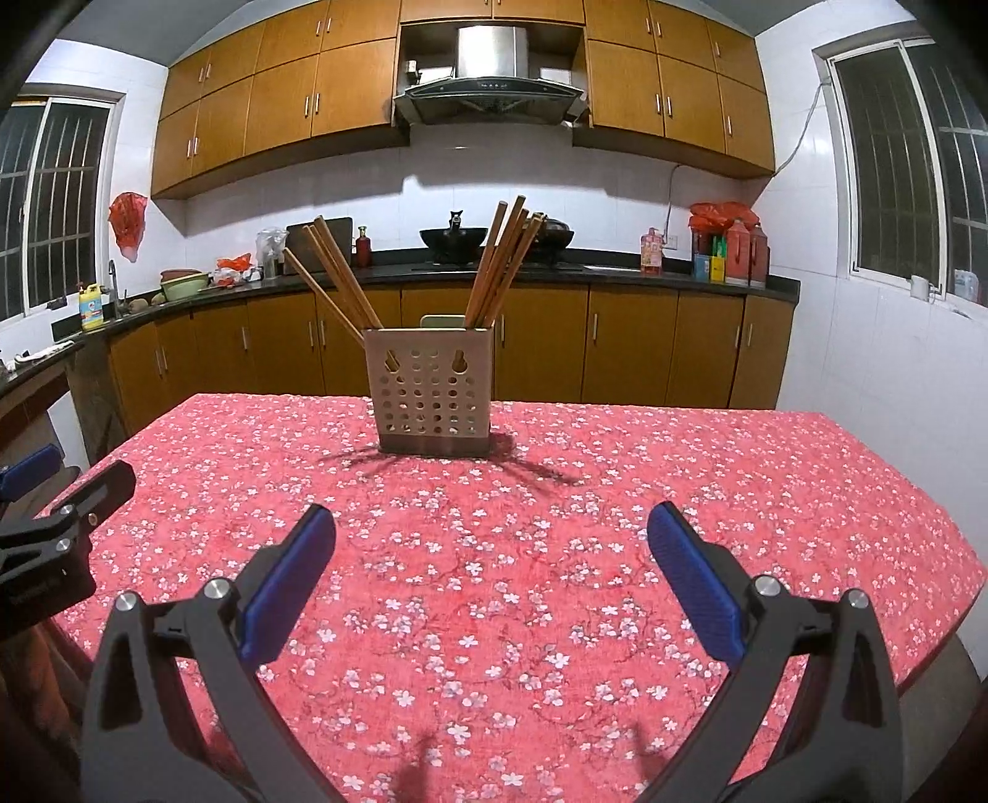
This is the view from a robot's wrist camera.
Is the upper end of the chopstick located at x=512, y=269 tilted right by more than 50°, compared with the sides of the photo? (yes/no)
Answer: no
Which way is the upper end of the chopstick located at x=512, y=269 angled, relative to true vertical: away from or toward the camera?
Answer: toward the camera
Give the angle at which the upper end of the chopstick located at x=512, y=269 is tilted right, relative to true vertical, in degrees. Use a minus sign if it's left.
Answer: 23
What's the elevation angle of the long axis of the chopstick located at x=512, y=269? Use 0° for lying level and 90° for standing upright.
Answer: 61°
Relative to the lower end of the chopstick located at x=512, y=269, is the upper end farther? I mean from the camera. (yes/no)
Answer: no
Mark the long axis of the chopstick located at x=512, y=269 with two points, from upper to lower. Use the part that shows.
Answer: x=540, y=212 and x=485, y=327
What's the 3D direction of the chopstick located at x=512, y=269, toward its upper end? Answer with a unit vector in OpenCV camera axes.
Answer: (0.37, -0.67, -0.64)
